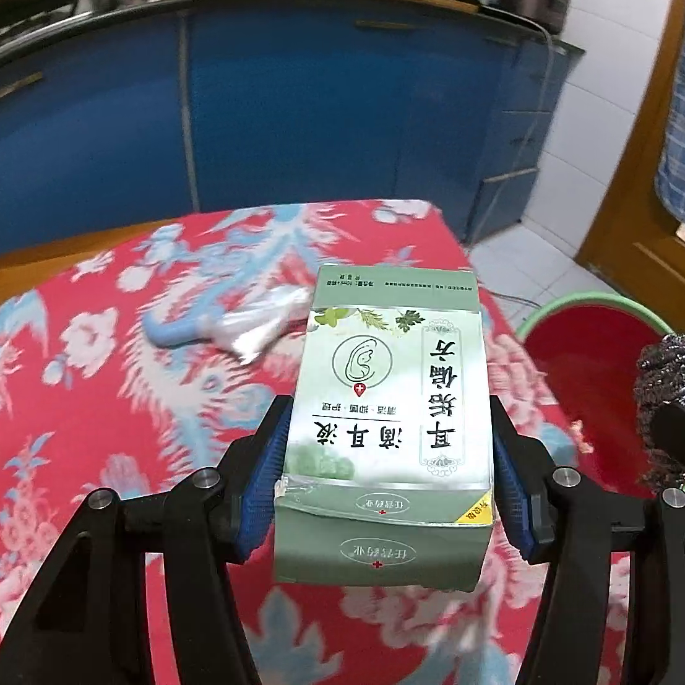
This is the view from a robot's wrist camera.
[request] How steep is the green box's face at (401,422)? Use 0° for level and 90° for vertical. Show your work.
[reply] Normal (right, down, forward): x=-0.09, y=-0.49, z=-0.87
Up: x=0.02, y=-0.62, z=-0.78
Result: 11°
